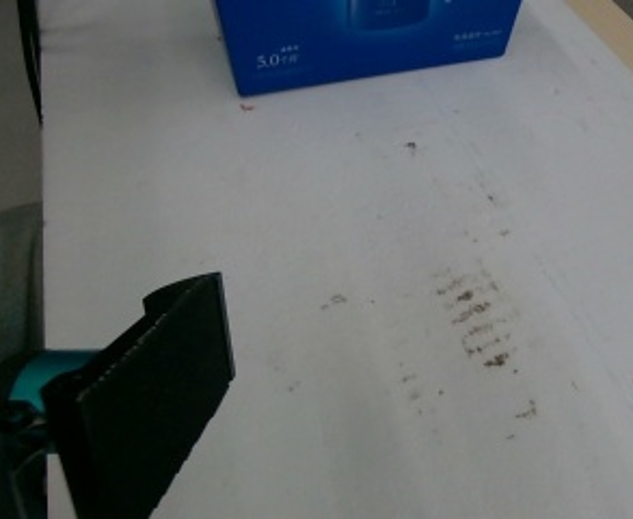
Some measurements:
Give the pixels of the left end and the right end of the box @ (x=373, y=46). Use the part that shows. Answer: (x=228, y=63) and (x=519, y=31)
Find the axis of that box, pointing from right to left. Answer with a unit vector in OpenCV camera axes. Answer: (-0.97, 0.23, -0.11)
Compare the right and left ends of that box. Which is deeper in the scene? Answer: right
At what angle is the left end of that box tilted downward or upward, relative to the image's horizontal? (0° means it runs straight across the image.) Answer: down by 6 degrees
